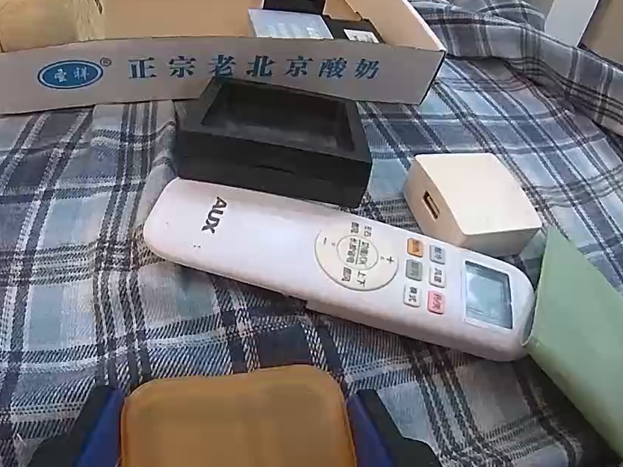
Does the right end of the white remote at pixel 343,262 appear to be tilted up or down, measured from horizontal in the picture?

down

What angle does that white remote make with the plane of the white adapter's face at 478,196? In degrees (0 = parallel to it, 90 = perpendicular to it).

0°

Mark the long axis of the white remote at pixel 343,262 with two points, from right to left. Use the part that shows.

532,327 and 150,204

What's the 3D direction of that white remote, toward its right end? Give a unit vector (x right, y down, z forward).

[0.96, 0.30, 0.00]

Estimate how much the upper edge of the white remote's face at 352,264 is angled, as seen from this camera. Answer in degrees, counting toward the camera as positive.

-36

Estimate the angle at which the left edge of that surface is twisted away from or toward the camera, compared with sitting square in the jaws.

3° toward

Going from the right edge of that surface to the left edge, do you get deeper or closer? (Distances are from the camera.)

closer

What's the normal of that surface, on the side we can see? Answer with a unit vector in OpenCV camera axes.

[0.19, -0.62, -0.76]

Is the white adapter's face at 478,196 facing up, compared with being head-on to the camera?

yes

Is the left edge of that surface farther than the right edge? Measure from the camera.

no

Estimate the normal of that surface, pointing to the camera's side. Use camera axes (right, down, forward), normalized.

[0.20, -0.62, -0.76]

